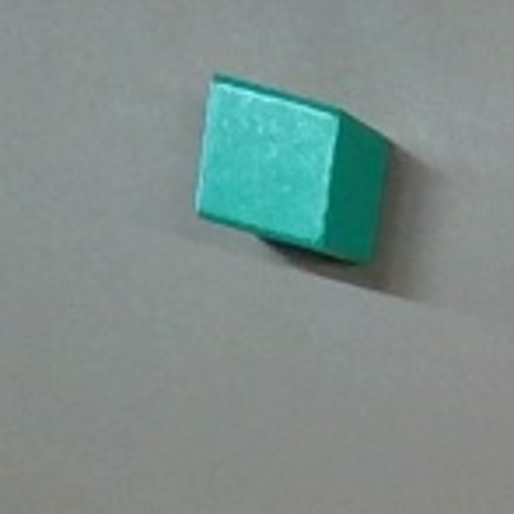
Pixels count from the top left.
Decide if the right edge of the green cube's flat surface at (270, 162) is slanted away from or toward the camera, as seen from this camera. toward the camera
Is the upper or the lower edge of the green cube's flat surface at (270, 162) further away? the upper edge
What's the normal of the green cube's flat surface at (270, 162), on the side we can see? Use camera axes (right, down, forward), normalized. [-0.42, -0.11, -0.90]
